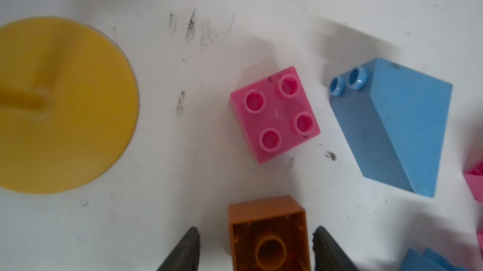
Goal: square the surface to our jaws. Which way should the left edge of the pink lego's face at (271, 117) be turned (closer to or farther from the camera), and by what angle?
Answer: turn it farther from the camera by 10°
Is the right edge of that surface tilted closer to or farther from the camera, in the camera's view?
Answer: farther
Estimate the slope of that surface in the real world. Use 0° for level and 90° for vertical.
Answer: 2°
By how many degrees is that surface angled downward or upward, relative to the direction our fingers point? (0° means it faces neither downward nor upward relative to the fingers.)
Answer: up by 30°
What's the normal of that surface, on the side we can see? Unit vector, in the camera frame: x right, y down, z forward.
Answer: [0.11, 0.00, -0.99]
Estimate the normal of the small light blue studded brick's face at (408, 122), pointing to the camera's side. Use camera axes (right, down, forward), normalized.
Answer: [0.06, 0.01, -1.00]
